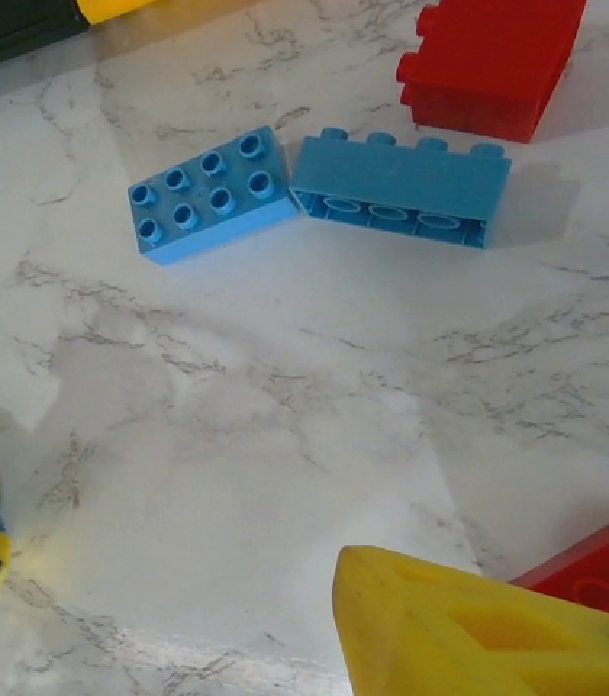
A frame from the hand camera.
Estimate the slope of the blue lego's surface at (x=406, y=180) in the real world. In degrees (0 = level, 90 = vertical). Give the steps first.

Normal (right, down, forward): (-0.21, -0.13, -0.97)
Up: (-0.23, -0.12, -0.97)
Result: 1°

